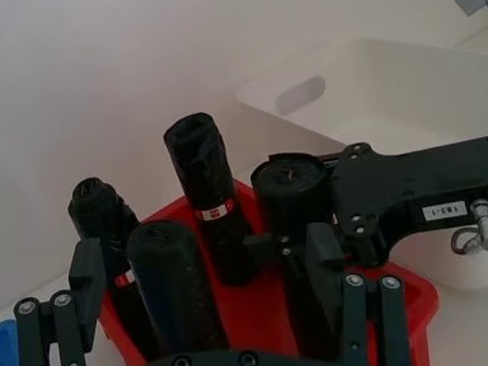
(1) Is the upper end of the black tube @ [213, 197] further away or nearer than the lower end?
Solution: nearer
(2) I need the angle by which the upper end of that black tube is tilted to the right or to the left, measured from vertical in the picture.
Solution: left by 19°
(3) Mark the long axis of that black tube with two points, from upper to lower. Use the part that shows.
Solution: [184, 117] and [243, 283]
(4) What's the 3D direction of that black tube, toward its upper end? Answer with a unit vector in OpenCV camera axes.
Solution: (-0.25, -0.80, -0.54)
